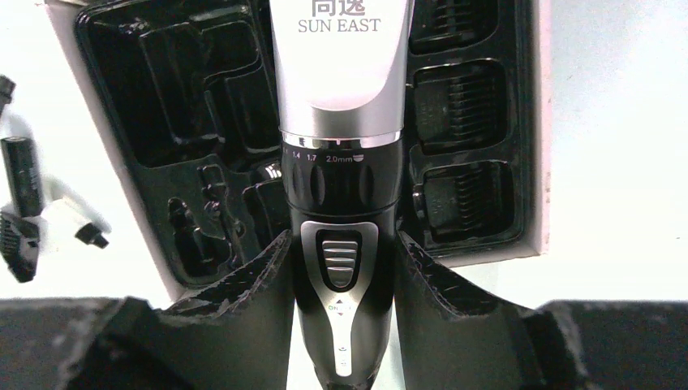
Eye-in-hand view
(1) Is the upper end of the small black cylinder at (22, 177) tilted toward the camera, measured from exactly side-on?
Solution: Yes
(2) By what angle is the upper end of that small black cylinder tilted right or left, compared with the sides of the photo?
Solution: Left by 12°
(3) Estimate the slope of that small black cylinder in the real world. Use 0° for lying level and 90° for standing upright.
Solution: 0°
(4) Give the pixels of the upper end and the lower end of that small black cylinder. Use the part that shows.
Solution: (14, 136) and (31, 216)
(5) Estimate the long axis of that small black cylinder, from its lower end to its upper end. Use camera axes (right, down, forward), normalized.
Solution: x=0.13, y=-0.93, z=-0.34
